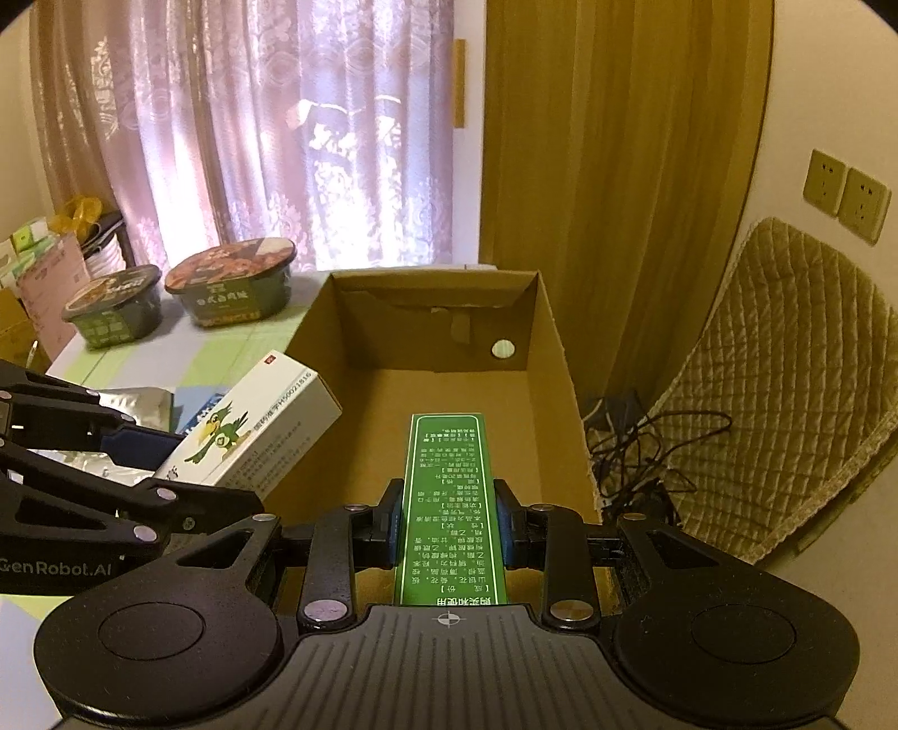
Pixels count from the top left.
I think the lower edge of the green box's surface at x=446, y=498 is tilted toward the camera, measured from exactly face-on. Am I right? yep
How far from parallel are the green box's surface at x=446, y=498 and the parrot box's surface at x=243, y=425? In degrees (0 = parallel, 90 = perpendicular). 19°
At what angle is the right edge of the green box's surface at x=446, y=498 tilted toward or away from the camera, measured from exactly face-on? 4° toward the camera
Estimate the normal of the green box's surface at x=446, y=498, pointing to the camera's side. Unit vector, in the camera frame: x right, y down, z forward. (-0.05, -0.88, -0.48)
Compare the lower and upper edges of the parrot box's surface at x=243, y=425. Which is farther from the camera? the upper edge
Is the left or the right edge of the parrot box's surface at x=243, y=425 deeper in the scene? the left edge
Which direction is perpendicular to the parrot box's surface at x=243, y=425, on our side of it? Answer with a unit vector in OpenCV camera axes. (-0.20, -0.68, -0.71)
